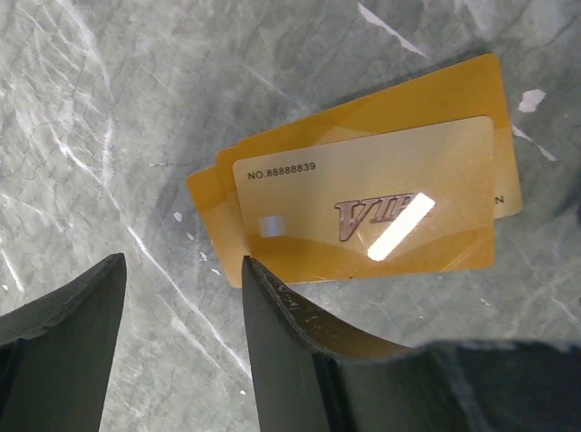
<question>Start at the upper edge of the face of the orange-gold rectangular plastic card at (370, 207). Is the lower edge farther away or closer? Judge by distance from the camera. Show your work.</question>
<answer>Normal (right, down, forward): x=-0.03, y=0.35, z=-0.94
Result: farther away</answer>
